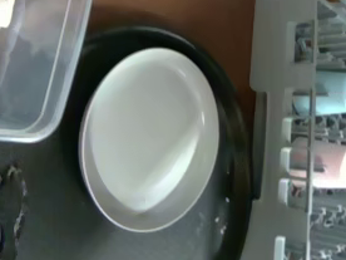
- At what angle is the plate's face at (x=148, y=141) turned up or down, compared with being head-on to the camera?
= 8 deg down
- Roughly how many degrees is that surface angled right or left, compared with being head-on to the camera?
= 40 deg right
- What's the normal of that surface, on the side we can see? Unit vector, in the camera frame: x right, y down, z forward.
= [0.68, 0.08, -0.73]
